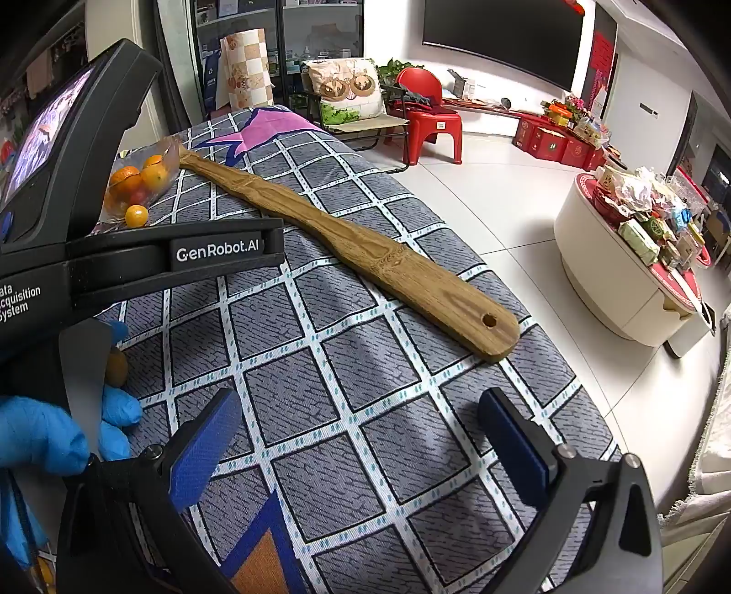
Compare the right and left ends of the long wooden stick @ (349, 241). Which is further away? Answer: the left end
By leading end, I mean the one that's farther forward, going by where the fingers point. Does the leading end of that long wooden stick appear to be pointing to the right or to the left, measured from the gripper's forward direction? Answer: to the left
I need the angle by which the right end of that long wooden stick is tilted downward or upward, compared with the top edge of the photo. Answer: downward by 30°
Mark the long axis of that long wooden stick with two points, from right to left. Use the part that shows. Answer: (513, 347) and (178, 153)
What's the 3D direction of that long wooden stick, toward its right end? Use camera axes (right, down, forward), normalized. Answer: (0.76, 0.52, -0.39)
